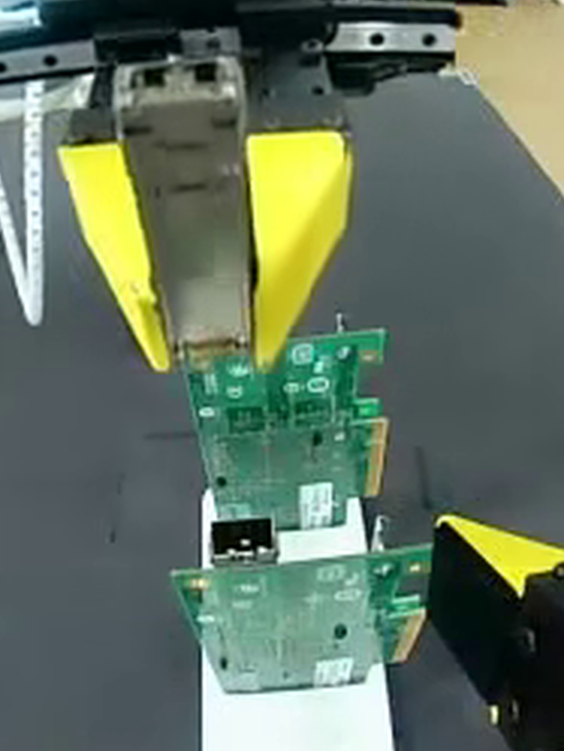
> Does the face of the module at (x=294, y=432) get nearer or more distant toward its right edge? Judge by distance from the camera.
more distant
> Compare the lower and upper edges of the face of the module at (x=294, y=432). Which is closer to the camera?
the upper edge
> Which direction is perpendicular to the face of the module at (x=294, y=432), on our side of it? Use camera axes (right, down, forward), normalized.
(0.11, 0.73, -0.68)
